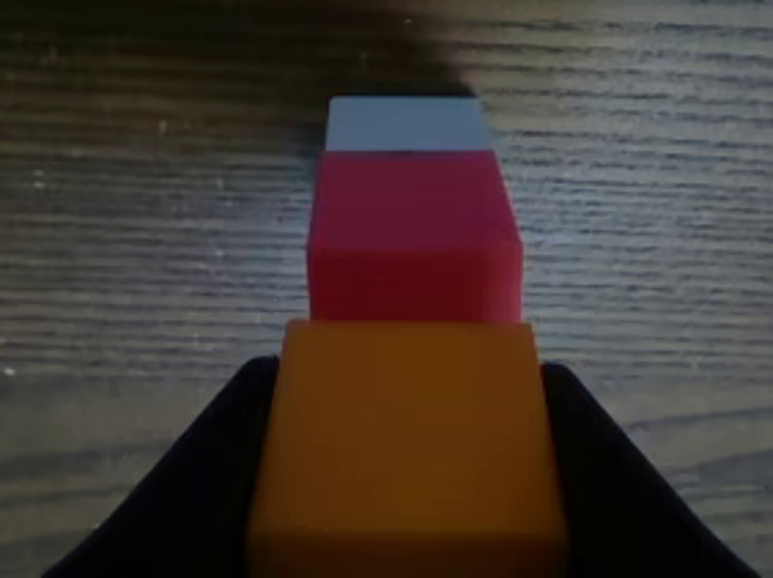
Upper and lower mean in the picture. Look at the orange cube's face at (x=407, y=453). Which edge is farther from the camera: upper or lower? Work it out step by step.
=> Normal (right, down, forward): x=-0.01, y=-0.67, z=-0.75
Result: Upper.
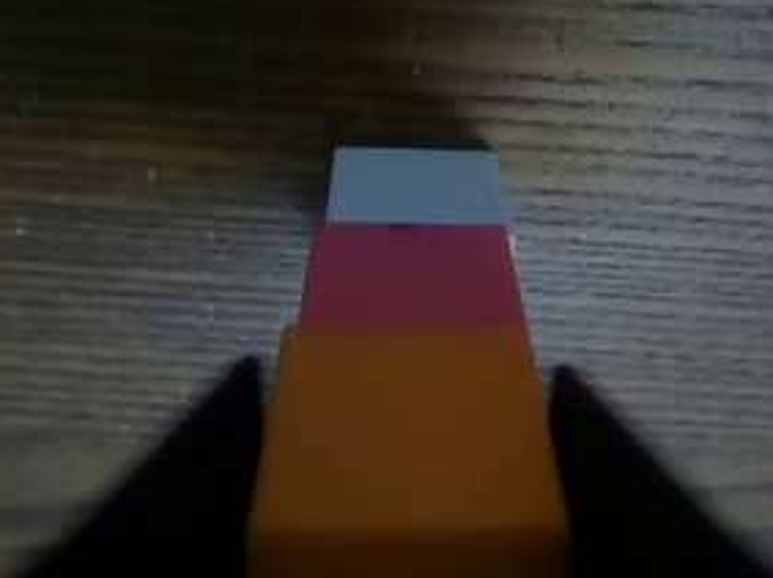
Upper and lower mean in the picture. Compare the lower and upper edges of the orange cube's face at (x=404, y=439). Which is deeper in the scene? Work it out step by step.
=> Normal (right, down, forward): x=0.04, y=-0.79, z=-0.61
Result: Upper.
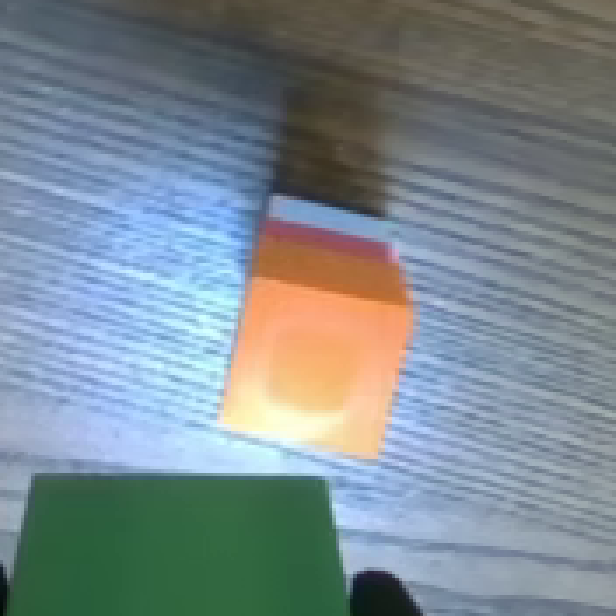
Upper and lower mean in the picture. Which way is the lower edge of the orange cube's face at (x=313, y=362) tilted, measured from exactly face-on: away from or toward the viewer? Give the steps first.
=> Normal (right, down, forward): x=-0.02, y=0.29, z=-0.96
Result: Away.
